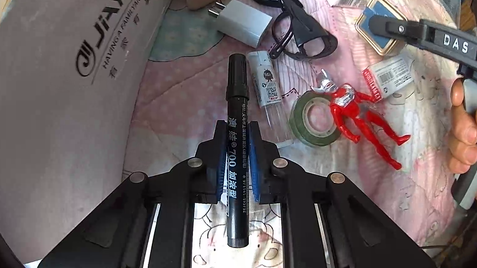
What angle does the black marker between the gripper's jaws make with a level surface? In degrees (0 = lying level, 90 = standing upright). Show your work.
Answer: Ends: upper (237, 53); lower (238, 247)
Axis, lower to upper (right, down, forward): [-0.01, -0.99, 0.15]
Up: [0.10, -0.12, -0.99]
Result: 2 degrees
